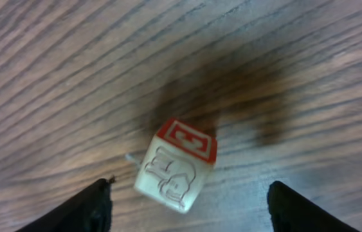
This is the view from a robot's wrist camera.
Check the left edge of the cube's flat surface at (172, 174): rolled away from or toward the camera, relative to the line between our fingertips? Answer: Away
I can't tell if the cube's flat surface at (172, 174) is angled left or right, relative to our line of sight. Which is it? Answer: Left
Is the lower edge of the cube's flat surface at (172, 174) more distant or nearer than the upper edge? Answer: More distant
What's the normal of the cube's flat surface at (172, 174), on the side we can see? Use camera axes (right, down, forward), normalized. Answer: (-0.22, 0.26, -0.94)
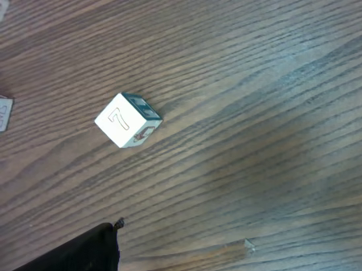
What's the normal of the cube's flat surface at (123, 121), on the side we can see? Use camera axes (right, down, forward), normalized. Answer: (-0.32, 0.08, -0.95)
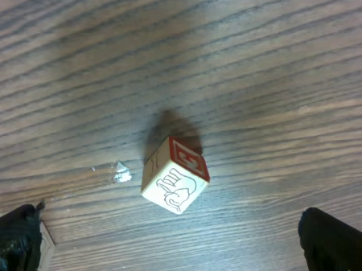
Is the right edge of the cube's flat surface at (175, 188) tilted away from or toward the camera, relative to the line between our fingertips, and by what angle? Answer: Away by 3°
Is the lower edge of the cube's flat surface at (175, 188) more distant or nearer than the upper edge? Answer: More distant
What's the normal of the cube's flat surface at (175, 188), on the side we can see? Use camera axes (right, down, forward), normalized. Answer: (0.07, 0.48, -0.88)
